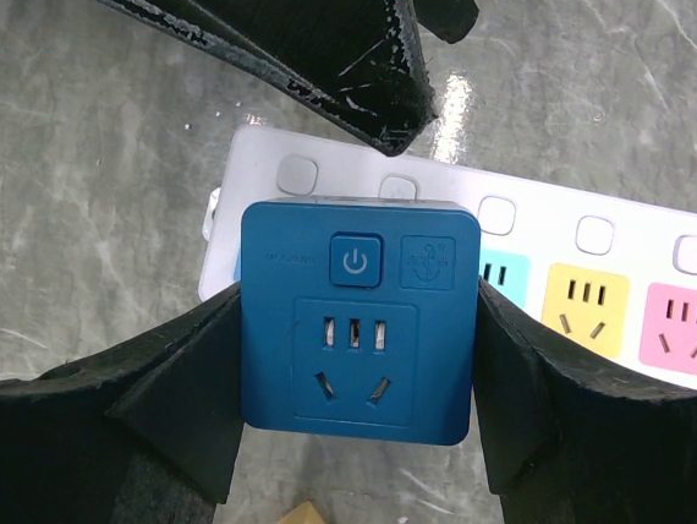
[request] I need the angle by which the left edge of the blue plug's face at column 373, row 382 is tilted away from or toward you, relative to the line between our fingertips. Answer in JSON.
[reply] {"direction": "away", "degrees": 4}
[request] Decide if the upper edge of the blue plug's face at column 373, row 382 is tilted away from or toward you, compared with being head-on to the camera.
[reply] Toward.
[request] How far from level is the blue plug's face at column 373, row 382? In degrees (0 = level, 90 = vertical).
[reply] 11 deg.
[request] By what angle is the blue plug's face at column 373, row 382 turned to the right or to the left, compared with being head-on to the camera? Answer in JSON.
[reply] {"direction": "left", "degrees": 5}
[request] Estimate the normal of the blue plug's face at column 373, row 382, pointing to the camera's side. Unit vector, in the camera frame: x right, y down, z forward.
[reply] (-0.14, 0.14, -0.98)
